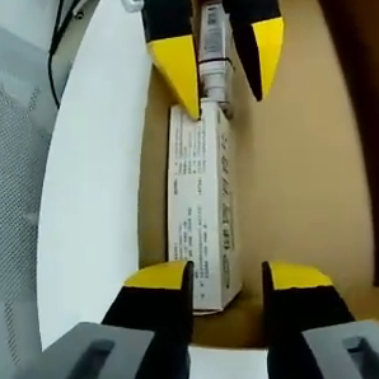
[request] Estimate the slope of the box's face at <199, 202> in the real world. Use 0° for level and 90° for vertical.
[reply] 4°
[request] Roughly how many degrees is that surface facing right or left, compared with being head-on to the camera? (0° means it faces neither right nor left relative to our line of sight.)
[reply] 14° left
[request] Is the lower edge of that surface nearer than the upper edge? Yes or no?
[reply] yes
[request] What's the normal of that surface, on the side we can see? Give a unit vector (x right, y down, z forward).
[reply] x=-0.27, y=-0.20, z=-0.94
